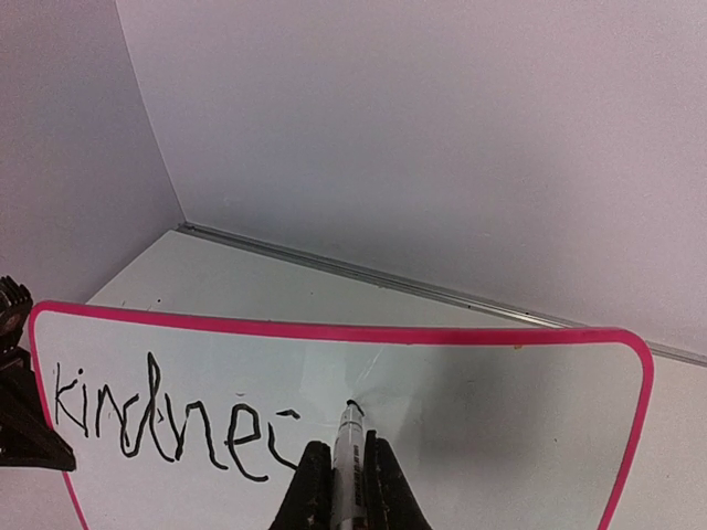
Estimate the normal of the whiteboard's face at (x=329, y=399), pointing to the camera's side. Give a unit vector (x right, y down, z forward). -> [-0.16, 0.09, -0.98]
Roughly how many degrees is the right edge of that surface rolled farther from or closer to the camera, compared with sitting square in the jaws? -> closer by 10°
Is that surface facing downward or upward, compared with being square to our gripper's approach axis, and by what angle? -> up by 21°
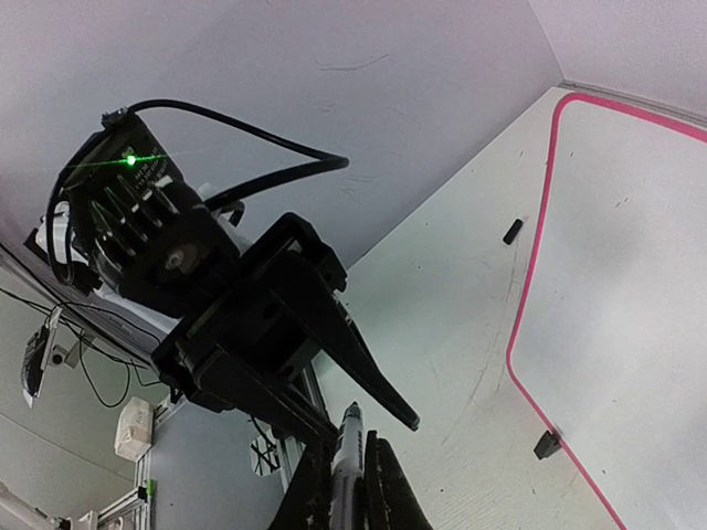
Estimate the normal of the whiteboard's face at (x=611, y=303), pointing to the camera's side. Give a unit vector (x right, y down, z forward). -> [-0.96, 0.19, -0.22]
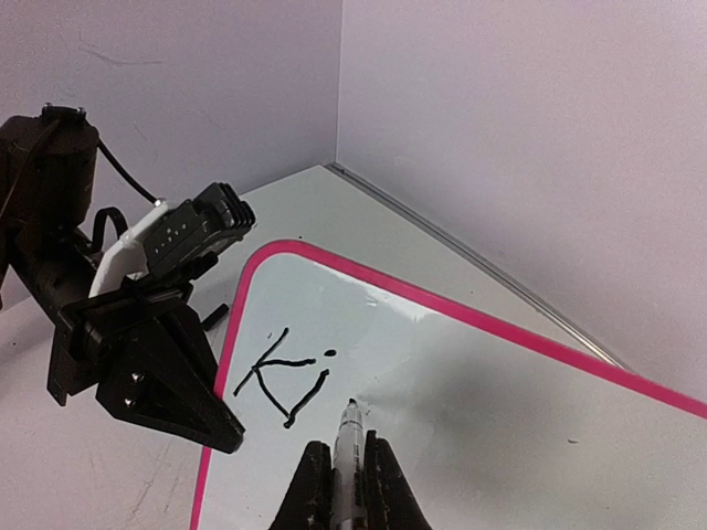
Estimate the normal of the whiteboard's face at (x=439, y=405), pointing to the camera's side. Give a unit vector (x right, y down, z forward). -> [-0.35, 0.03, -0.94]
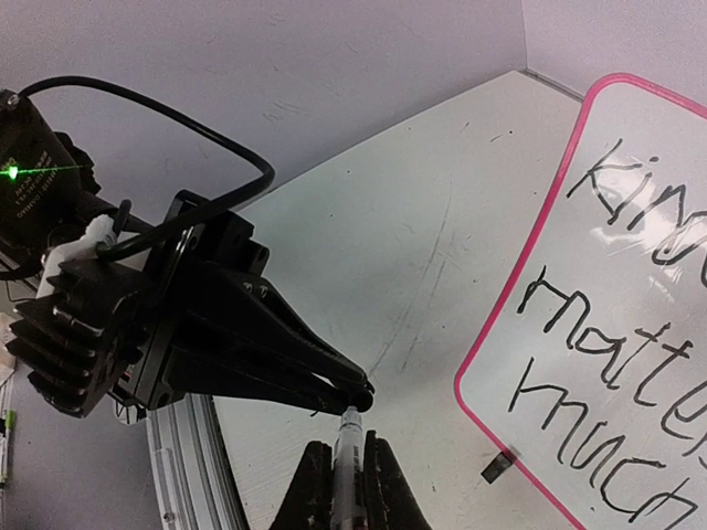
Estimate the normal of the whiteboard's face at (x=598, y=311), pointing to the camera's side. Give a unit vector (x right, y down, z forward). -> [-0.80, 0.14, -0.58]
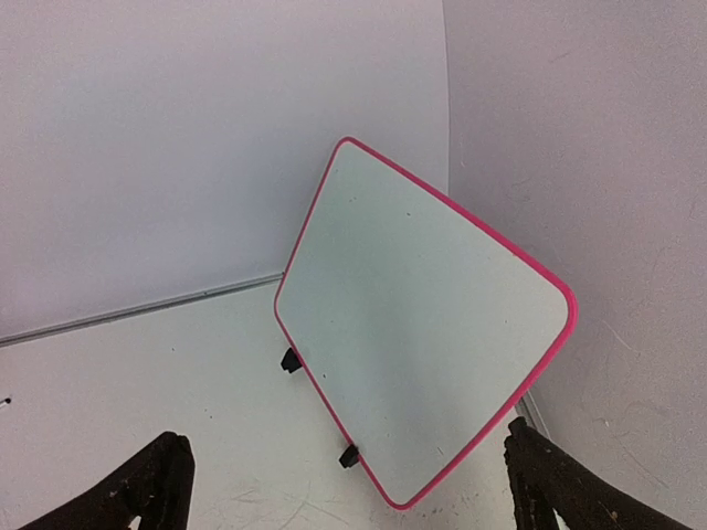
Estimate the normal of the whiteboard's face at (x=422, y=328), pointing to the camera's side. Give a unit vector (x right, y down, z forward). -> [-0.80, -0.04, -0.59]
